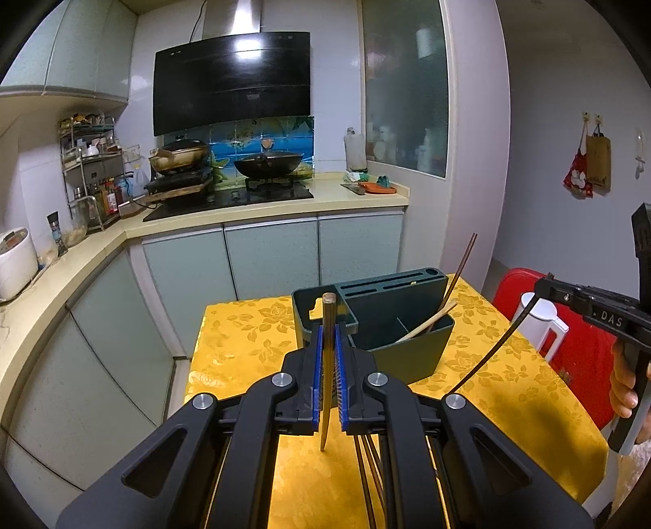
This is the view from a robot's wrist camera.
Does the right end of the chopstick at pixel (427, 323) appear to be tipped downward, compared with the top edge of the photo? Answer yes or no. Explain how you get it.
Ends: right (456, 301); left (396, 344)
Result: No.
